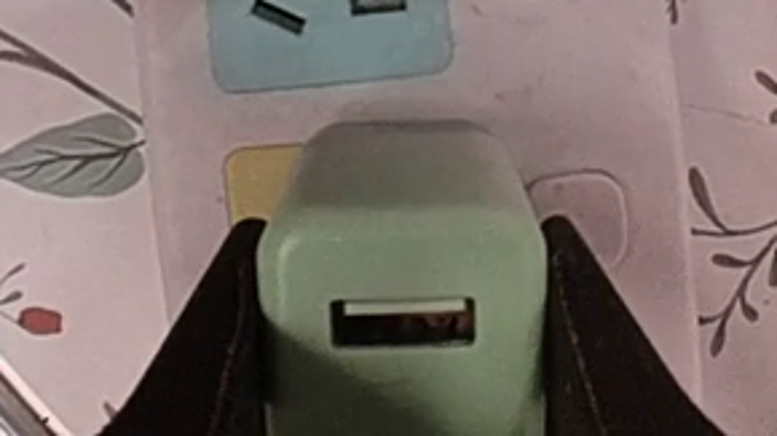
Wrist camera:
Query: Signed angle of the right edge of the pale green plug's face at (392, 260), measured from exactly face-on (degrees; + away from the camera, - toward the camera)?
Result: -1
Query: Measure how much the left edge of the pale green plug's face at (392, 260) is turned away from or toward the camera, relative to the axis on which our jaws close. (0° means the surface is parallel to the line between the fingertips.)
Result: 0 deg.
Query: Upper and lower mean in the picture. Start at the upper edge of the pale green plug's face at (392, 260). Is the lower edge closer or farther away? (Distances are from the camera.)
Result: Farther away.
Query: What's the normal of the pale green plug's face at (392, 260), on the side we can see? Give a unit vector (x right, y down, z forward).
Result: x=-0.02, y=0.32, z=-0.95
